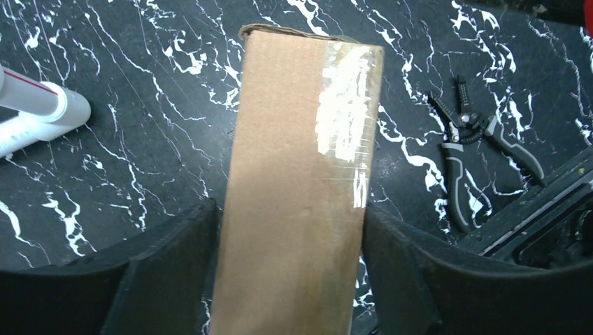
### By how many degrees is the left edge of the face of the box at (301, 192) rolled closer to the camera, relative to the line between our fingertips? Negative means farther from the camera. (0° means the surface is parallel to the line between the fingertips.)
1

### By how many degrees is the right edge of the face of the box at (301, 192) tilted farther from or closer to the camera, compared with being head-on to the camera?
3 degrees farther from the camera.

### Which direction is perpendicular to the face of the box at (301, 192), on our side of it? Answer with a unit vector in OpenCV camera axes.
x=0.03, y=-0.05, z=-1.00

